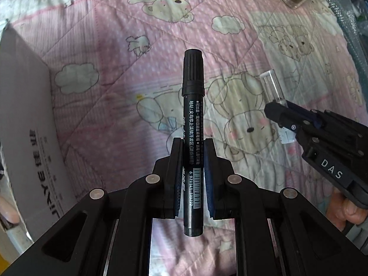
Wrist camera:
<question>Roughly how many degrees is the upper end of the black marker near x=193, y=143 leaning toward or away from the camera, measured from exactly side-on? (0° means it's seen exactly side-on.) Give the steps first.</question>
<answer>Ends: upper x=193, y=49; lower x=192, y=236
Axis, lower to upper (right, down, forward): (0.01, -1.00, -0.01)
Result: toward by 3 deg</answer>
